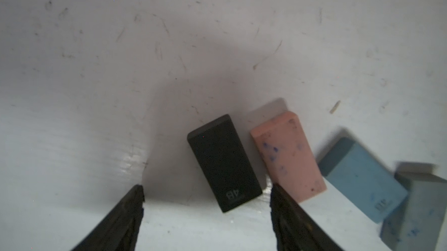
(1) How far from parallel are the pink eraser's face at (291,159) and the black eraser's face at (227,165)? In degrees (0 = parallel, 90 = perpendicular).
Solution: 4 deg
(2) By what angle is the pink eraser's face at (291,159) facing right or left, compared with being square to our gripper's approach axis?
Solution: Left by 2 deg
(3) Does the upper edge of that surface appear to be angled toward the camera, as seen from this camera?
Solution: Yes
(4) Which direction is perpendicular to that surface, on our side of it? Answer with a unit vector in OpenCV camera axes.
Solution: (0.07, 0.32, -0.94)
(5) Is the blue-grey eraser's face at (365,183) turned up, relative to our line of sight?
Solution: No
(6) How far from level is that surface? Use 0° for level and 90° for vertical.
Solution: 2 deg
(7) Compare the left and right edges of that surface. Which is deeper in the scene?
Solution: The right edge
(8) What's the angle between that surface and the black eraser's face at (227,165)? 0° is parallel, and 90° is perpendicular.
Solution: 3 deg
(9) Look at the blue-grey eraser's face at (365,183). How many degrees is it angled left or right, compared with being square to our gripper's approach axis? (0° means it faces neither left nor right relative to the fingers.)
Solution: 0 deg
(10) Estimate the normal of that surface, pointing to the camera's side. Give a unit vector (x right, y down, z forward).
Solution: (0.10, 0.33, -0.94)
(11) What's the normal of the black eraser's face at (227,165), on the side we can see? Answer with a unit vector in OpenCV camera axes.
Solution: (0.14, 0.30, -0.94)
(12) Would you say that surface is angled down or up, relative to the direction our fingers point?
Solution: Up
